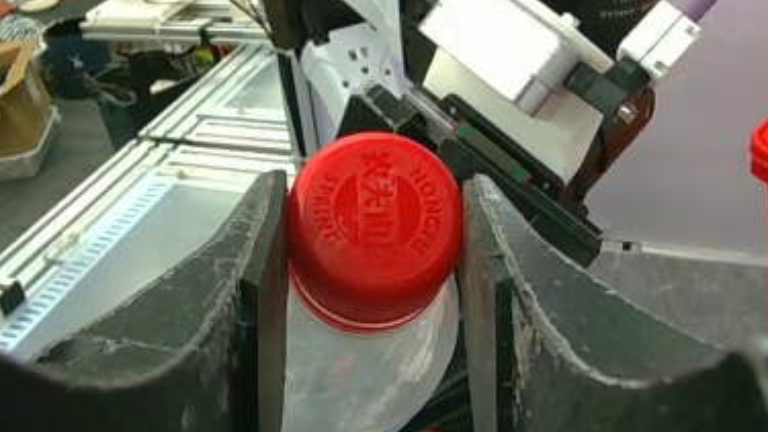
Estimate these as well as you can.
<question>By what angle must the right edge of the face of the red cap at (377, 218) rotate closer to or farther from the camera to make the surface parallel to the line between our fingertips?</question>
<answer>turn it closer to the camera by 5 degrees</answer>
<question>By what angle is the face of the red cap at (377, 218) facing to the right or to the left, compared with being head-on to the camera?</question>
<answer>right by 5 degrees</answer>
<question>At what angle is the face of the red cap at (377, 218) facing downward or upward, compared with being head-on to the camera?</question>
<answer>up by 15 degrees</answer>
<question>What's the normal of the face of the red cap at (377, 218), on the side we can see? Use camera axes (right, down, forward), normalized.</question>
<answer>x=0.09, y=-0.26, z=-0.96</answer>
